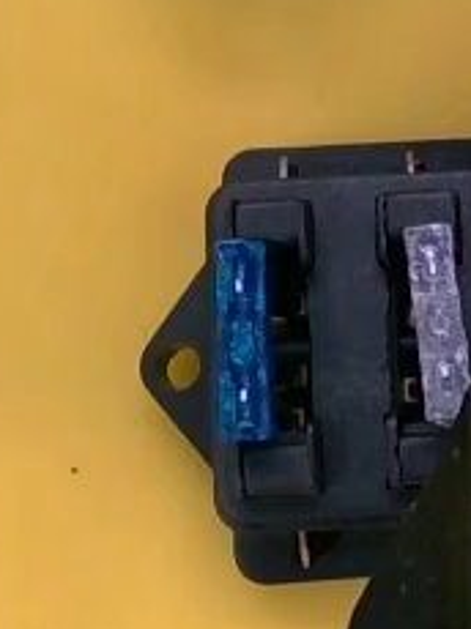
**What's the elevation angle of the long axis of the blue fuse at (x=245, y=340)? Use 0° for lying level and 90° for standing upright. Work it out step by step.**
Ends: upper (x=240, y=239); lower (x=250, y=442)
Axis, lower to upper (right, down, forward): [-0.05, -0.99, 0.13]
Up: [-0.17, -0.15, -0.97]
Result: 2°

